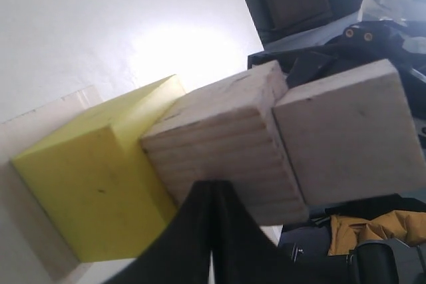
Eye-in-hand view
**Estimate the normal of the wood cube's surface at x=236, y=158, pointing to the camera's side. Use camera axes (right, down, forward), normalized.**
[-0.25, 0.57, -0.78]

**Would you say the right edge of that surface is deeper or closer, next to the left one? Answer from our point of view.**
Closer

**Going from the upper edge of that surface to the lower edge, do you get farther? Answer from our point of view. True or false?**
True

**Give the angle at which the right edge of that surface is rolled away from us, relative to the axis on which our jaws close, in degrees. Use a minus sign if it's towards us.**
-14

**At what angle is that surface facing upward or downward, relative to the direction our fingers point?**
Down by 11°

